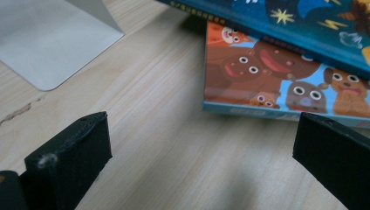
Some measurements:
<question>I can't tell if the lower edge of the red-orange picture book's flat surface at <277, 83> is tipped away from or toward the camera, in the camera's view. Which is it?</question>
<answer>Toward the camera.</answer>
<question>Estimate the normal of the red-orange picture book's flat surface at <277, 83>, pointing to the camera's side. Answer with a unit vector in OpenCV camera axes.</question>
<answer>x=0.03, y=-0.51, z=-0.86</answer>
